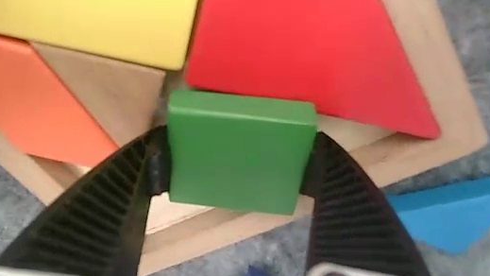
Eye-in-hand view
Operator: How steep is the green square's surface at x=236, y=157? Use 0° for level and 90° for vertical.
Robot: 7°.
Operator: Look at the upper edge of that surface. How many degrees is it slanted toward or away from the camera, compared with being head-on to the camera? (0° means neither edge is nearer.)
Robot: Toward by 45°.
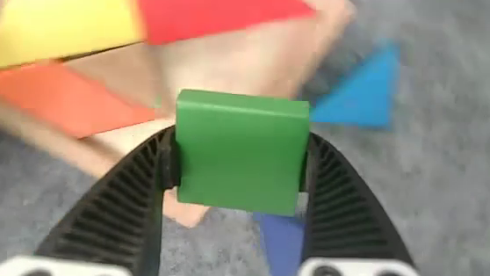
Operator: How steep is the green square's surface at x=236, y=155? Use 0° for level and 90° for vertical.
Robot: 12°.
